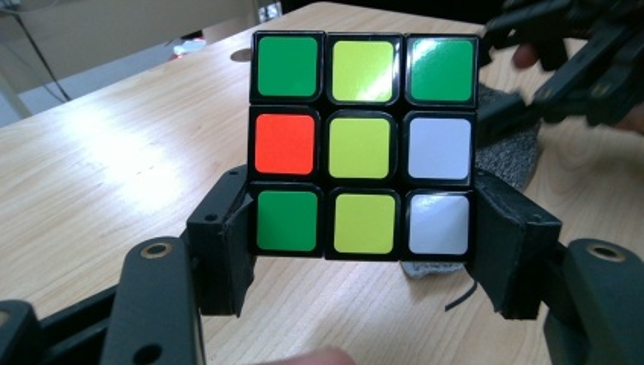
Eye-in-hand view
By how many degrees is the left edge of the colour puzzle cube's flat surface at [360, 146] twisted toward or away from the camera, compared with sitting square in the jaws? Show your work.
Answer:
Normal (right, down, forward): (-0.09, 0.00, -1.00)
Line between the fingertips: (1.00, 0.00, 0.00)
Result: away by 5°
